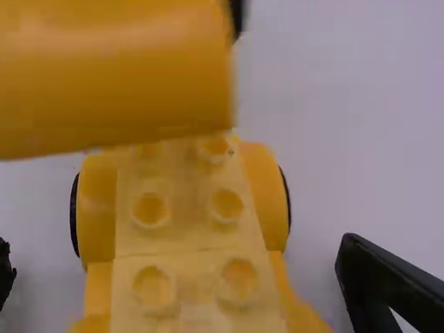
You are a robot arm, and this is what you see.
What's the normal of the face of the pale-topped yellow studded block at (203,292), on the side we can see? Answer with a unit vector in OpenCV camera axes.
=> (0.12, -0.51, -0.85)
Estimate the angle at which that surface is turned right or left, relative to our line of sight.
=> Right by 4°.
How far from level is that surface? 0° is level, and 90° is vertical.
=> 6°.
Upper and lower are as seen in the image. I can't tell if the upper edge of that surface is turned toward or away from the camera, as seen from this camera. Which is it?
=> Away.
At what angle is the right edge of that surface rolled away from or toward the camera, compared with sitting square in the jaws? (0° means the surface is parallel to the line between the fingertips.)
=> 0°.
